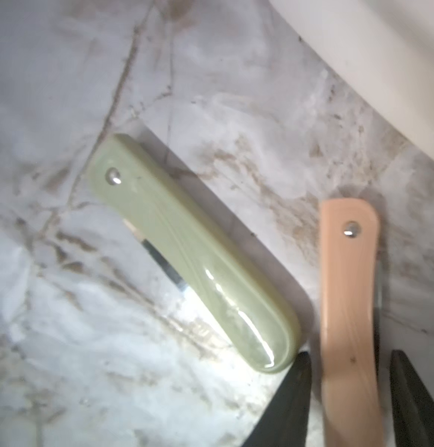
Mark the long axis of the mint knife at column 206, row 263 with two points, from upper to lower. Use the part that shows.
column 99, row 141 and column 292, row 361
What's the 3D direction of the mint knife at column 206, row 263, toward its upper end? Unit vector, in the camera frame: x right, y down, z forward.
x=-0.60, y=-0.72, z=0.36
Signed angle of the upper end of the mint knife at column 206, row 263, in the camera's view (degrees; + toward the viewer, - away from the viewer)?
-20
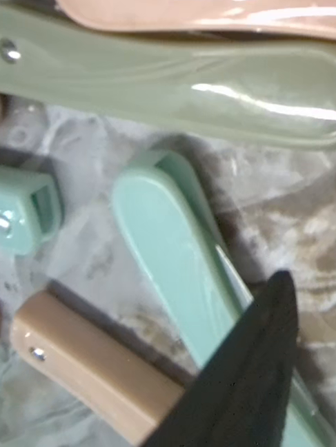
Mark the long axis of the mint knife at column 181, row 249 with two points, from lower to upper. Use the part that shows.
column 229, row 347 and column 135, row 156
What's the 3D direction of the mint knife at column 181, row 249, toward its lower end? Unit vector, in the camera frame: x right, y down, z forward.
x=0.47, y=0.83, z=0.30
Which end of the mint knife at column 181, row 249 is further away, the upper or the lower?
Lower.
